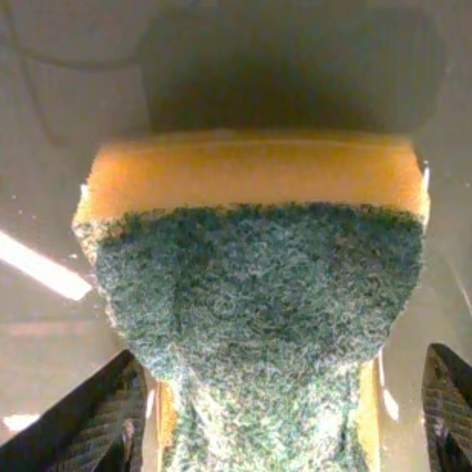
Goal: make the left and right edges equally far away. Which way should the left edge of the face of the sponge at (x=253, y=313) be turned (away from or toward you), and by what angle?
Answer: turn it 2° toward me
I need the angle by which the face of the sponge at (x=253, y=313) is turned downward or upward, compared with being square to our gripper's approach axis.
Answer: 2° downward
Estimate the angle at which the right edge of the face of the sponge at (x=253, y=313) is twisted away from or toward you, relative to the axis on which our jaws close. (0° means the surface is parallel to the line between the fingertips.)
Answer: 2° away from me
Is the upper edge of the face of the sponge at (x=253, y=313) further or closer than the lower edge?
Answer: closer
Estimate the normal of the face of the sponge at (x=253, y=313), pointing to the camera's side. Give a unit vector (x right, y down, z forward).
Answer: (-0.06, 0.53, -0.84)
